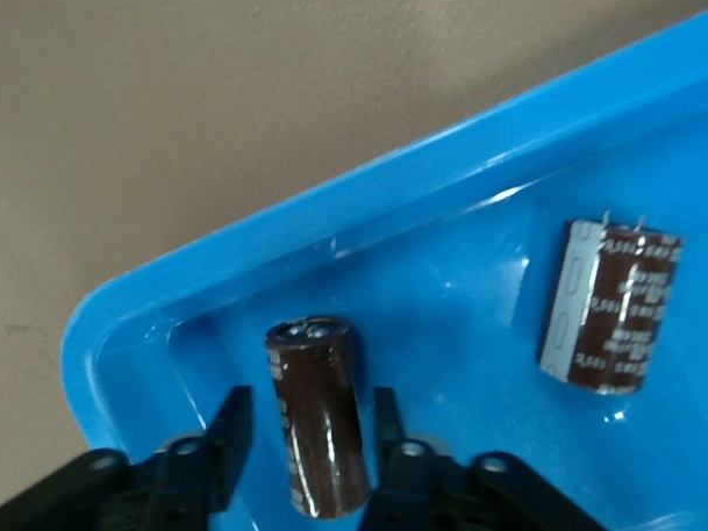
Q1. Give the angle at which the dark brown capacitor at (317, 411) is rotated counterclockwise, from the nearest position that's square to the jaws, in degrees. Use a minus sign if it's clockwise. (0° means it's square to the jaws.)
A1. 7

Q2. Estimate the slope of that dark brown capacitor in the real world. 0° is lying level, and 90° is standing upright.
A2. 2 deg

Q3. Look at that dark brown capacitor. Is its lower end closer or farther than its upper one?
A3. Farther

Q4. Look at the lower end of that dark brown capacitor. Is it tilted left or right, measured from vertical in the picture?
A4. Right

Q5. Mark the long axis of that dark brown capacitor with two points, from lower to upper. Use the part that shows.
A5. (334, 517) and (303, 317)

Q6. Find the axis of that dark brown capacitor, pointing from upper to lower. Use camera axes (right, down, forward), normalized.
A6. [0.13, 0.97, 0.19]

